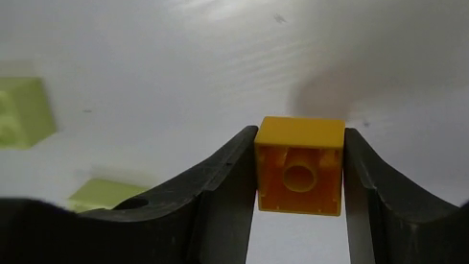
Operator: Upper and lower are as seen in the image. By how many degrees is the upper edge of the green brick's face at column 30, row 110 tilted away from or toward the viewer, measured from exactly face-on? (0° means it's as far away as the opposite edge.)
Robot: Toward by 5°
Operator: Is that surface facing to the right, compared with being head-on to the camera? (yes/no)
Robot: Yes
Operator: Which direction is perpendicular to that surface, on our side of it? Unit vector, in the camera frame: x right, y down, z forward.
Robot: (0.92, 0.07, -0.39)
